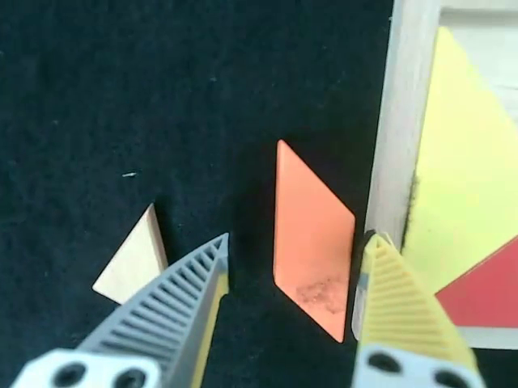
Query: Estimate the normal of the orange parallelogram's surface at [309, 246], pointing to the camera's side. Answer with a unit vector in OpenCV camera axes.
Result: [0.01, 0.29, -0.96]
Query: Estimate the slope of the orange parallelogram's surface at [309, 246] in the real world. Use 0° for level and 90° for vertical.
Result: 2°
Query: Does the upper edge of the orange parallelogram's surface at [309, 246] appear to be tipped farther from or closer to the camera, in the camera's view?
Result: closer
